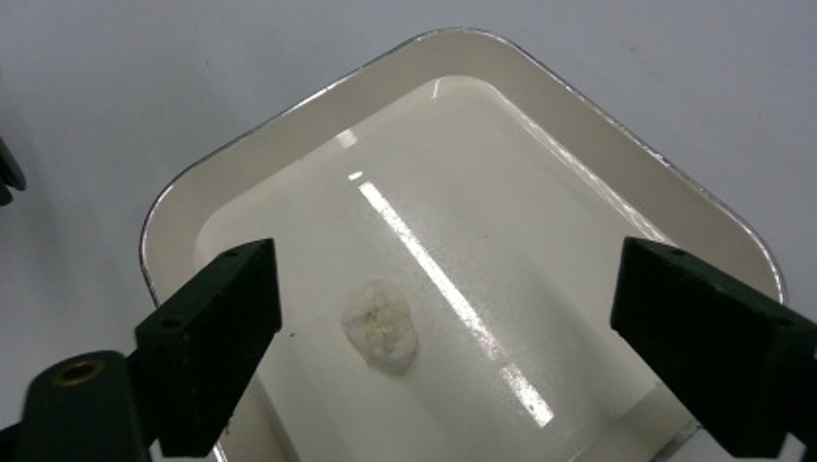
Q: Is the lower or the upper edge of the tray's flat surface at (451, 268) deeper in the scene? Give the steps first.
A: Normal (right, down, forward): x=-0.10, y=-0.46, z=-0.88
Result: Upper.
